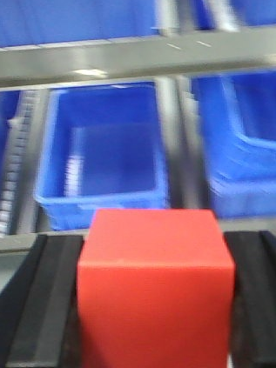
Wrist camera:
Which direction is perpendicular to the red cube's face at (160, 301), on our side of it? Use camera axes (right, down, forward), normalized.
[0.01, 0.46, -0.89]
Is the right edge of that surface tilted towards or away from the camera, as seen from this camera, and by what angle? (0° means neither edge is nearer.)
5 degrees away from the camera
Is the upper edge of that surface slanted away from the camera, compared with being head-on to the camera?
No
